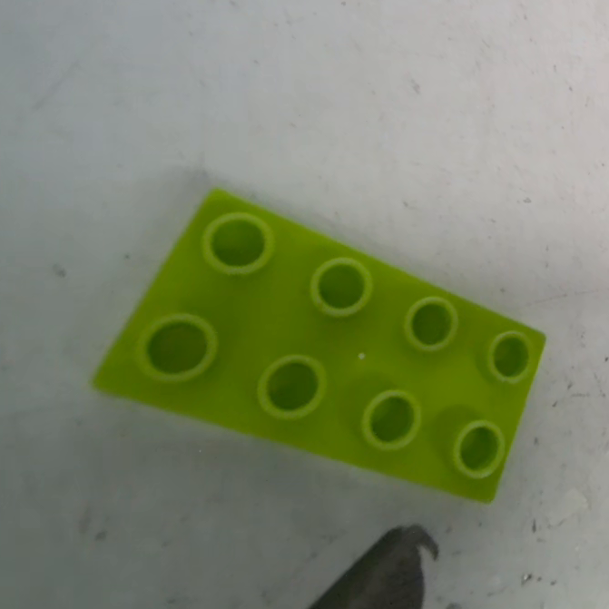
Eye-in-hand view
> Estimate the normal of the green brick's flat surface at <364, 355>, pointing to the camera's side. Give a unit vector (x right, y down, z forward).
x=0.12, y=-0.06, z=-0.99
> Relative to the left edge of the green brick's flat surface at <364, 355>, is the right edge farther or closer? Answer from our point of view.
farther
